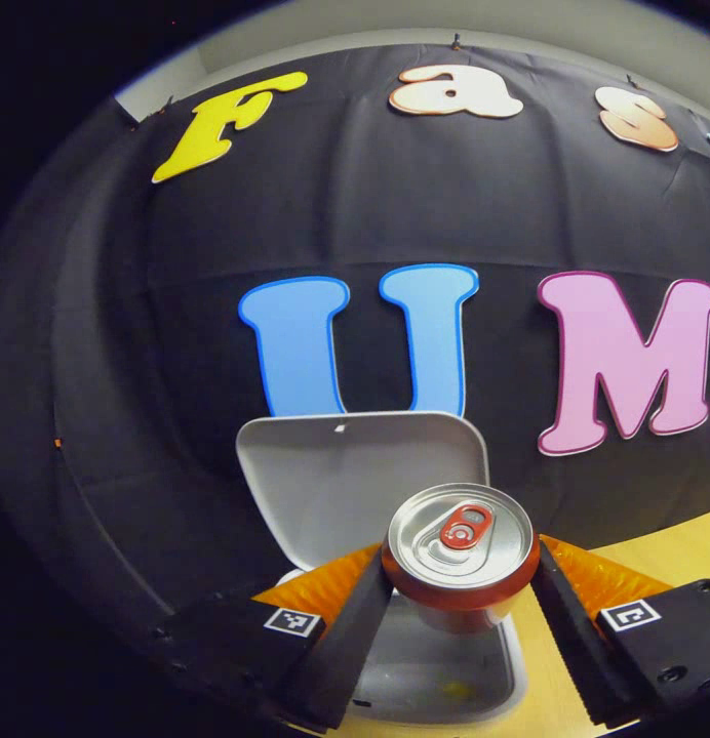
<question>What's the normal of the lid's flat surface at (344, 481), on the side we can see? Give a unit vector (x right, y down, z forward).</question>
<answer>(-0.20, 0.21, -0.96)</answer>
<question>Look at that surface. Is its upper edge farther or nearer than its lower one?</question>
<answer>nearer</answer>
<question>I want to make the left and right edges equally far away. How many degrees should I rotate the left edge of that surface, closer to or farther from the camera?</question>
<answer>turn it closer to the camera by 14 deg</answer>
